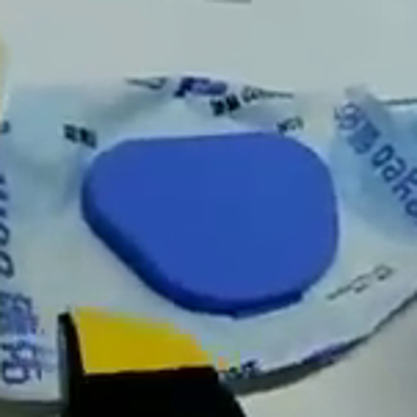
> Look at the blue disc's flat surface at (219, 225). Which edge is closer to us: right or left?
The left edge
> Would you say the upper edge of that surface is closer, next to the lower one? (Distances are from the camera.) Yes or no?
No
